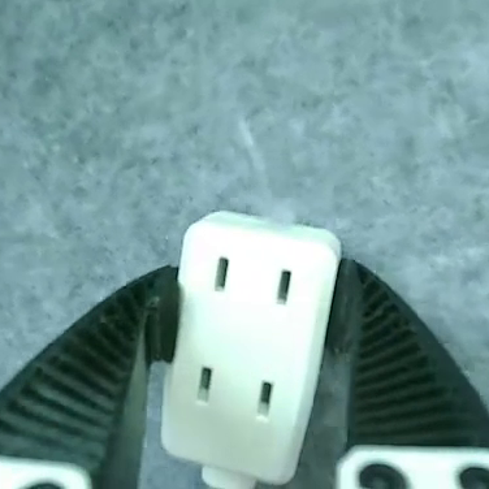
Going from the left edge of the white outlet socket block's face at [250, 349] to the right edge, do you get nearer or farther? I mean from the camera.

nearer

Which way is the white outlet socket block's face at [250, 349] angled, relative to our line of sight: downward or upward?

downward

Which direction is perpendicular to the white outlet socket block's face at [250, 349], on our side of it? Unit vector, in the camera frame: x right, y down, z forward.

[-0.28, 0.16, -0.95]

